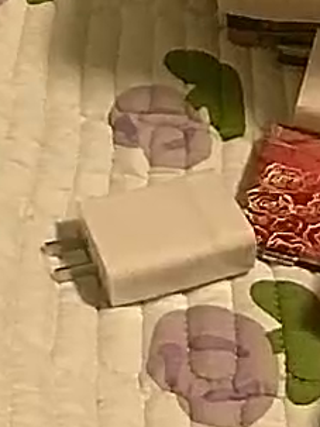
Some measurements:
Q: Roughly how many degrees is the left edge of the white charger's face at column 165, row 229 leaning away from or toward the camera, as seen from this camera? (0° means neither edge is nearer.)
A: Toward by 1 deg.
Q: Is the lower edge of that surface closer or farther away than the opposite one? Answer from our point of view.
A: Closer.
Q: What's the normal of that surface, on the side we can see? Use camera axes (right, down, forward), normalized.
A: (0.01, -0.57, -0.82)
